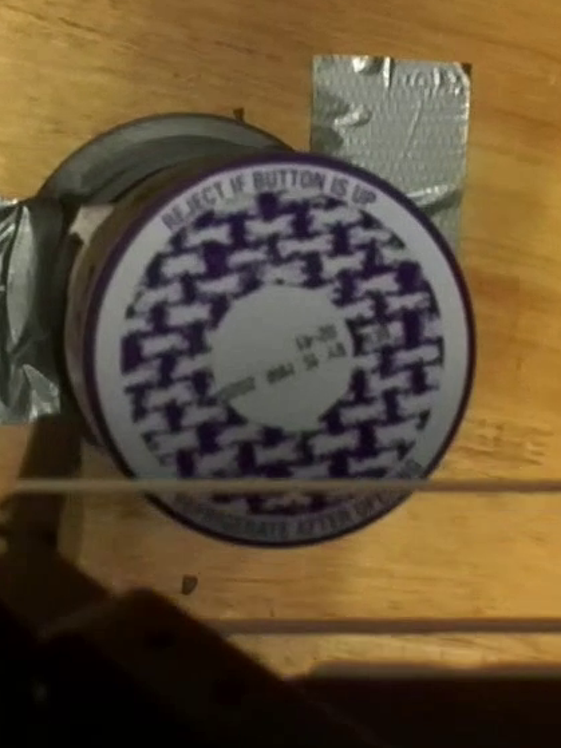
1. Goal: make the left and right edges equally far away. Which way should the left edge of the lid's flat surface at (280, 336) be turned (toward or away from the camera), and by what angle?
Turn it away from the camera by 13°.
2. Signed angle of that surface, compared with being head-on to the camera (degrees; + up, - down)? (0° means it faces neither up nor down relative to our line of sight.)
-6
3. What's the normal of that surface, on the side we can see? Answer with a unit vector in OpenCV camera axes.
[0.23, 0.13, -0.97]
